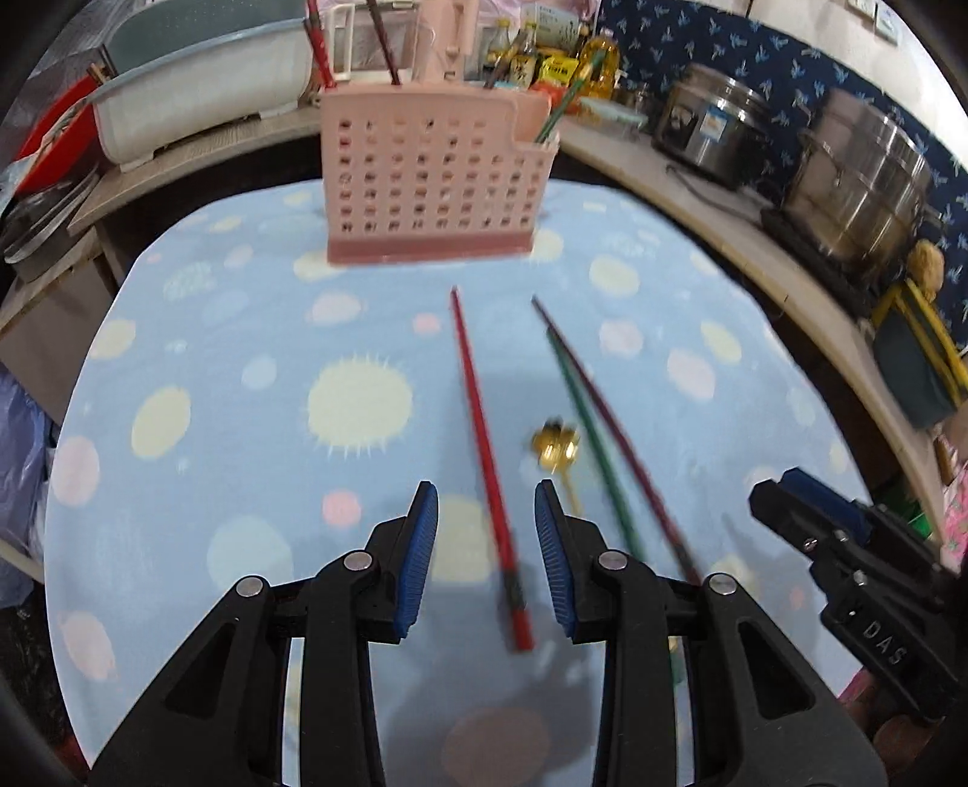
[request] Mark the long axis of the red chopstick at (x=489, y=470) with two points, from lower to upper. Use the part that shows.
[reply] (x=527, y=650) and (x=452, y=288)
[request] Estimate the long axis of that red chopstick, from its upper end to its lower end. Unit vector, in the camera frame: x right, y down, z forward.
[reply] [0.18, 0.79, -0.58]
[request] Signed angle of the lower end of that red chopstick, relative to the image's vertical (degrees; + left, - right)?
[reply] -12
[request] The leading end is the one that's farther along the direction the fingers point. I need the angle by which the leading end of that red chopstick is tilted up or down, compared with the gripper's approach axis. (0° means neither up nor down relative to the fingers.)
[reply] 38 degrees up
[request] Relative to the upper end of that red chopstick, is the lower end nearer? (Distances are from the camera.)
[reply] yes
